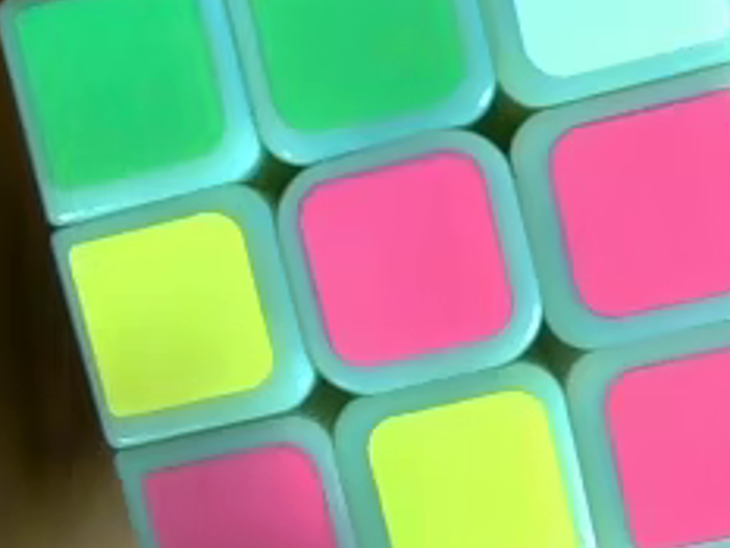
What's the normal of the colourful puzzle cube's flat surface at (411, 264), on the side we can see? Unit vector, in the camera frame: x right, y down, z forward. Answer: [-0.11, 0.09, -0.99]
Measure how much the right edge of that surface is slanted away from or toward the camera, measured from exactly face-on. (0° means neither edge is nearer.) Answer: toward the camera by 4°
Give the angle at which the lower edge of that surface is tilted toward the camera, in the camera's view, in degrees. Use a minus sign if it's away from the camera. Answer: -5
